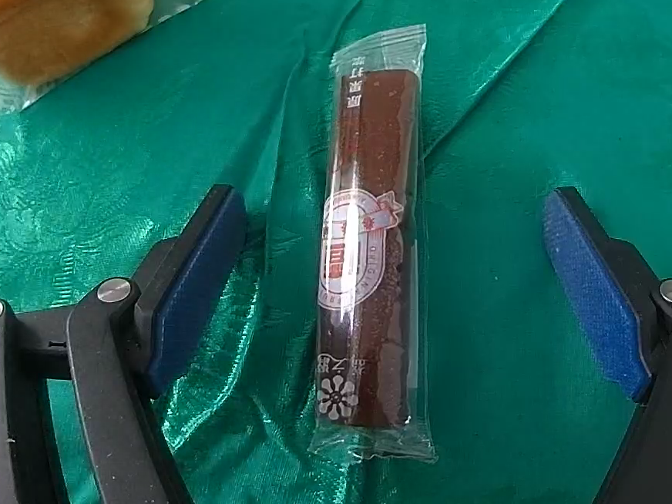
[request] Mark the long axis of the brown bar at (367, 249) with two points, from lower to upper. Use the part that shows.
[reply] (360, 427) and (376, 68)
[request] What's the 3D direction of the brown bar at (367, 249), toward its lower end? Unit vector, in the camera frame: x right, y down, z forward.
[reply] x=-0.08, y=0.96, z=-0.26
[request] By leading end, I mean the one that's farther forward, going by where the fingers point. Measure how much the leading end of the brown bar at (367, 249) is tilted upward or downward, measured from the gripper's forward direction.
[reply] 38° up
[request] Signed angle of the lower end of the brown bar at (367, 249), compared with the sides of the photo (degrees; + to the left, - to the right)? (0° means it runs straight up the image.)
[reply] 3
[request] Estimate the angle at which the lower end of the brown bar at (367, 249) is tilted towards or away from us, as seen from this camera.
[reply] 18° towards
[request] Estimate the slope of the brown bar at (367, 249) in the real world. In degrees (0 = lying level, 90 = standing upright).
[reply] 1°
